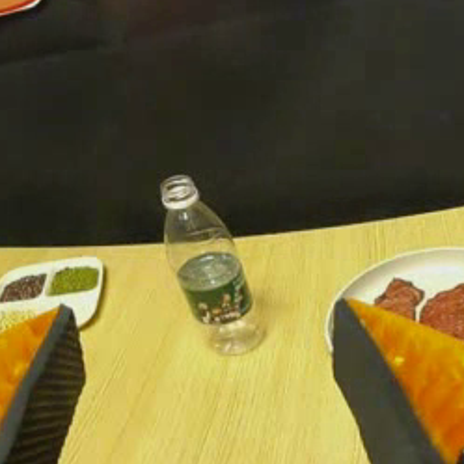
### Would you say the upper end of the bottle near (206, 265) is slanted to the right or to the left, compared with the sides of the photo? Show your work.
Ends: upper (170, 177); lower (242, 352)
Result: to the left

